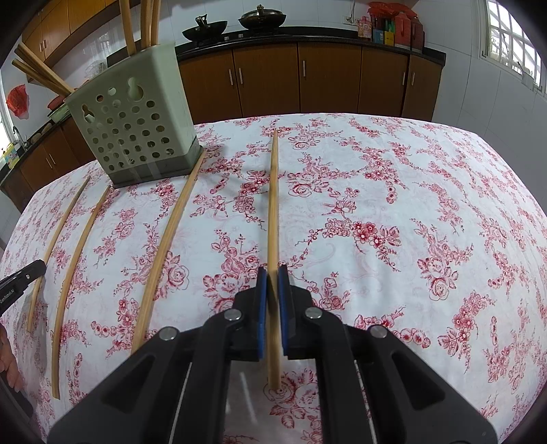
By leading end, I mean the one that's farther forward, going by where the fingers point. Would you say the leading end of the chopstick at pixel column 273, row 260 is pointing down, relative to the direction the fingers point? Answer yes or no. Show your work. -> Ends: upper column 274, row 129; lower column 273, row 389
Axis, lower to upper (right, down, forward): (0.00, -0.76, 0.65)
Fingers: (-0.01, -0.25, 0.97)
Result: No.
